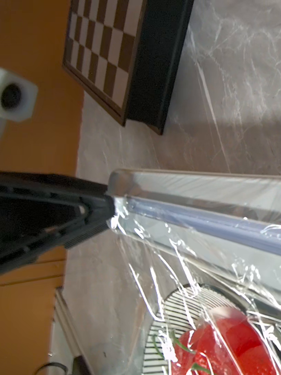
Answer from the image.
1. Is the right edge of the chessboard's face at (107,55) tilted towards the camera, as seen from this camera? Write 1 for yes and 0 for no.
1
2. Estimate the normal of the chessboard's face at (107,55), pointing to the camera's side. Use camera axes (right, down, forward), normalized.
x=-0.94, y=-0.05, z=-0.34
